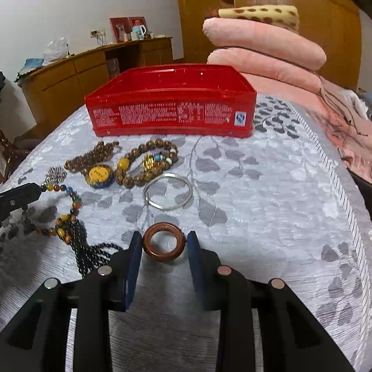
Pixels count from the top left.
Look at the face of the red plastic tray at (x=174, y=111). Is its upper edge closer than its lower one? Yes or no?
yes
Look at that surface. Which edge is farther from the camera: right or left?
left
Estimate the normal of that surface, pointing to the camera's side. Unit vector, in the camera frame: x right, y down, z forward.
[-0.09, 0.71, -0.69]
